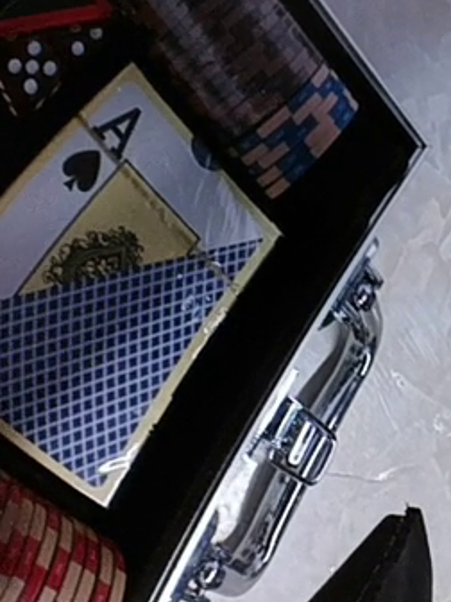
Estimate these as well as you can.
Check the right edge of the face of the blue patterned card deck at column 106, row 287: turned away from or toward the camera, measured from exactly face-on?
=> Away.
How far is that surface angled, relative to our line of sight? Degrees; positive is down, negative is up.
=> -1
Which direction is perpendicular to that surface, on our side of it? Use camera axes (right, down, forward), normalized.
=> [0.40, -0.01, -0.92]
